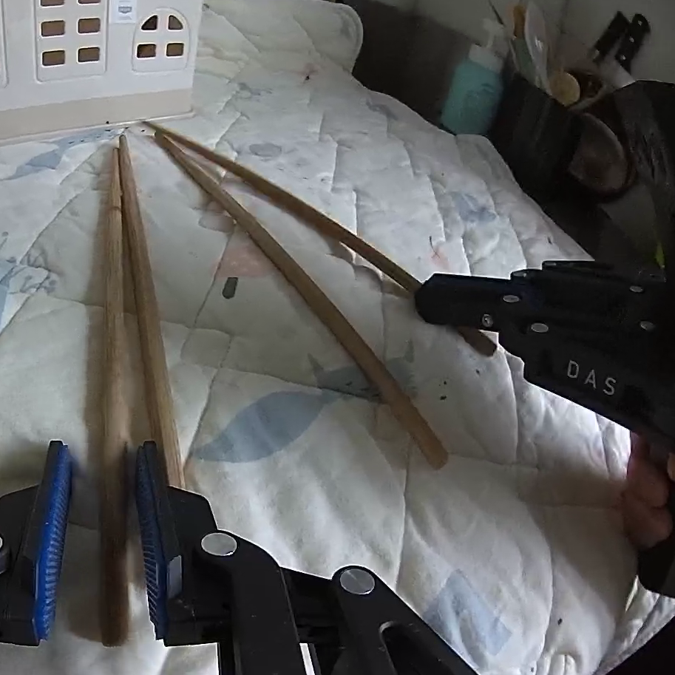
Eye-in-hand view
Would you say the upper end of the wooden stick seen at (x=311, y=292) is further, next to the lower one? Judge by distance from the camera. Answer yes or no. yes
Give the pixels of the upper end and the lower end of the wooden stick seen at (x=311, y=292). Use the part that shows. (x=156, y=136) and (x=442, y=466)
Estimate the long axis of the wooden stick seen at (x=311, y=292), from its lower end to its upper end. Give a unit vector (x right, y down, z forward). (-0.60, -0.71, 0.36)
